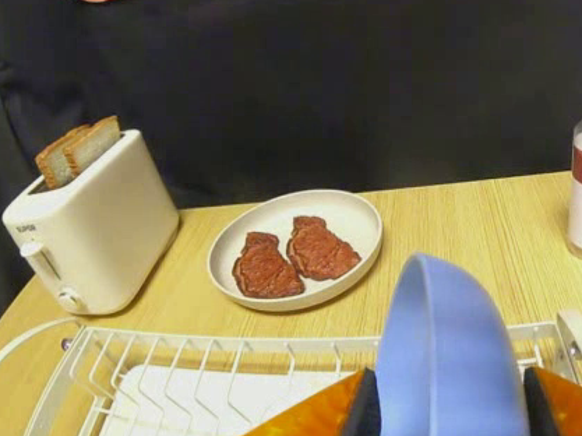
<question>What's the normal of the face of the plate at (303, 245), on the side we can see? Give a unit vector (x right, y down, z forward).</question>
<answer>x=-0.28, y=-0.77, z=-0.57</answer>
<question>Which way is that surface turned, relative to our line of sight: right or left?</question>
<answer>left</answer>
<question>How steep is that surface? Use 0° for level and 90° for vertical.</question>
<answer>6°</answer>
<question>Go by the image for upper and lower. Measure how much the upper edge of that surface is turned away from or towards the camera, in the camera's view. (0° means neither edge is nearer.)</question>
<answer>49° away</answer>
